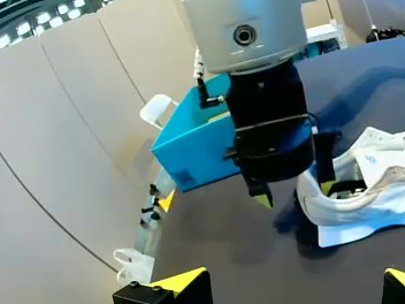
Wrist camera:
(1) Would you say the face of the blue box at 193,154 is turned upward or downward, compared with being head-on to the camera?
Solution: Downward.
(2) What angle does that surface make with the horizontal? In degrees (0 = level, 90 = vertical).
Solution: 89°.
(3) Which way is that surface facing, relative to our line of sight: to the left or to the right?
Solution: To the left.
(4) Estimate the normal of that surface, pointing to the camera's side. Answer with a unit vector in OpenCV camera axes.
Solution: x=-0.18, y=0.60, z=-0.78
